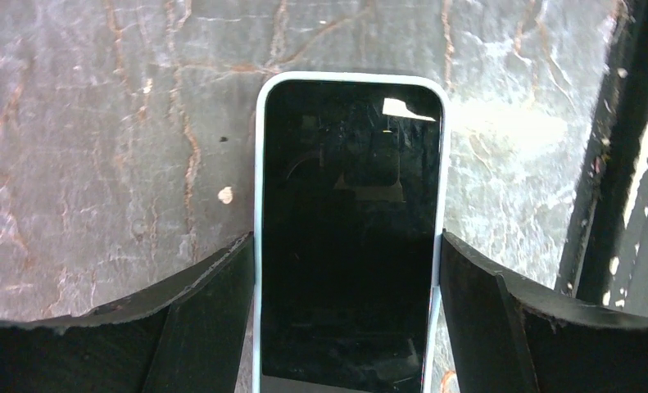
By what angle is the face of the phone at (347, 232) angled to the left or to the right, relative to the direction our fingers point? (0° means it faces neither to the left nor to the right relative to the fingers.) 0 degrees
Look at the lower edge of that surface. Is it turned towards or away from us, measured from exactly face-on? Away
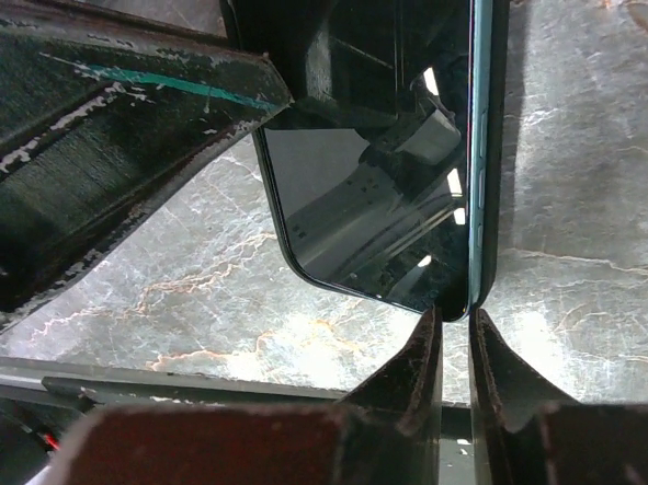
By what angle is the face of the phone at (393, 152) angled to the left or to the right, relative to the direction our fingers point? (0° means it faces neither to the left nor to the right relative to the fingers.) 19 degrees left
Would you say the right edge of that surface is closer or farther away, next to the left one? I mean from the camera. Closer
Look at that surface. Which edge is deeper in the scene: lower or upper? Lower
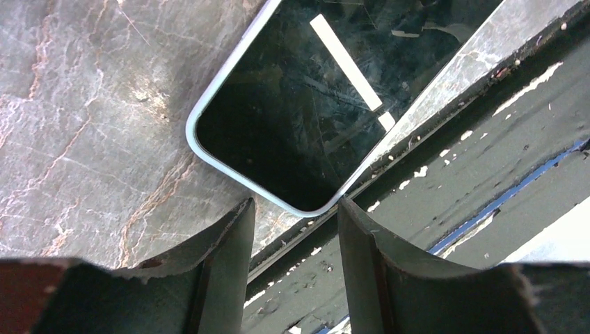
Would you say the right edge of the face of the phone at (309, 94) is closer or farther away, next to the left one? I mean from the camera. Farther away
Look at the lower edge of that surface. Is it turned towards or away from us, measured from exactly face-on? Away
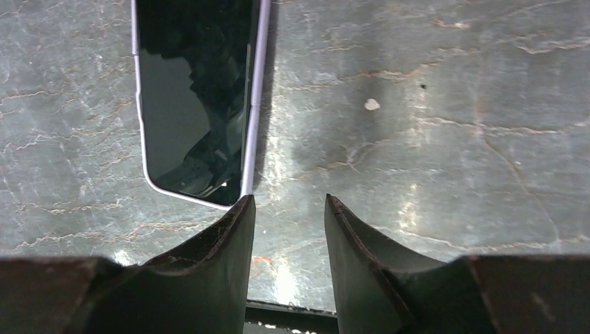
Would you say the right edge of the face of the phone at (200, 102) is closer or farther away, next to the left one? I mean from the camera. Closer
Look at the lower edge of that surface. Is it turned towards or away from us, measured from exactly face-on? Away
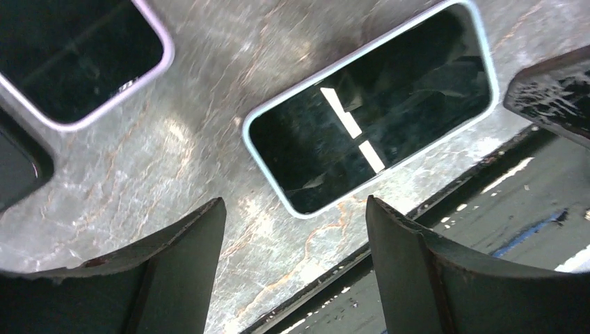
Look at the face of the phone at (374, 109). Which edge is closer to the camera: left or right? Left
